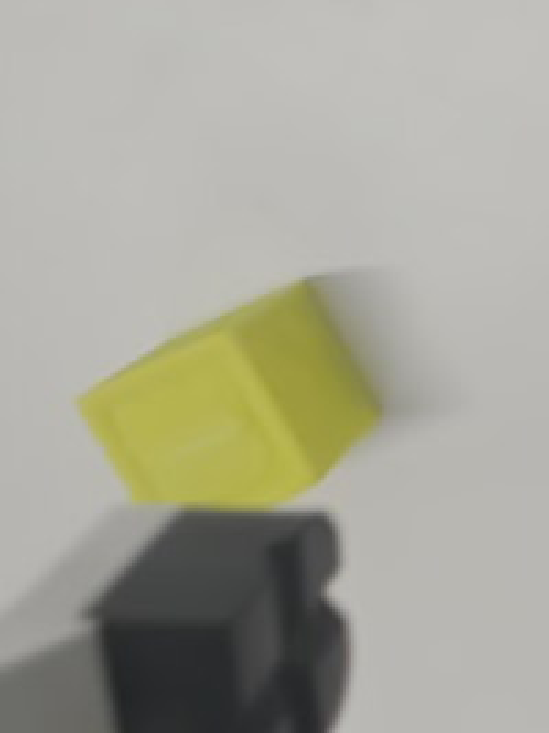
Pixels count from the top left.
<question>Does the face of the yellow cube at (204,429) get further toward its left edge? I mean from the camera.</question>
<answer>yes</answer>
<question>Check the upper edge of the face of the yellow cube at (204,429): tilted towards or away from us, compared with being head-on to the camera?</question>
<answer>towards us</answer>
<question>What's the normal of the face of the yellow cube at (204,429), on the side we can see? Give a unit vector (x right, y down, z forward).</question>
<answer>(-0.44, 0.29, -0.85)</answer>
